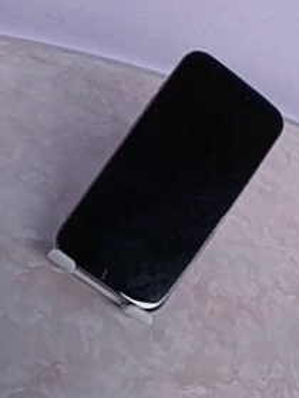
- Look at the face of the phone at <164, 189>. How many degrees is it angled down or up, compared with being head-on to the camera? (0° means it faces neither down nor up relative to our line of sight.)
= Up by 6 degrees
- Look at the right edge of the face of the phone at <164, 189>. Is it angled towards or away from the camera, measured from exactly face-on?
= Away
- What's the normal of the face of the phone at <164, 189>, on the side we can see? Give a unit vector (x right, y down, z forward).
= (0.19, -0.09, -0.98)
